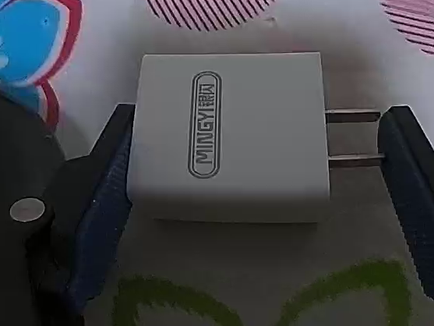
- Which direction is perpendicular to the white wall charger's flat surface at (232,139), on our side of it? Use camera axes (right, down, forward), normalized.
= (-0.11, -0.30, -0.95)
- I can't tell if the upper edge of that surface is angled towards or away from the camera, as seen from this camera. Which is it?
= Away from the camera
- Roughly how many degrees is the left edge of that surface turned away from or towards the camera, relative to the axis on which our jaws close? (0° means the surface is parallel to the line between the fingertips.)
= 2° away from the camera
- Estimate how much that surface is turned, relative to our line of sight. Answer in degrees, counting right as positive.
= -5
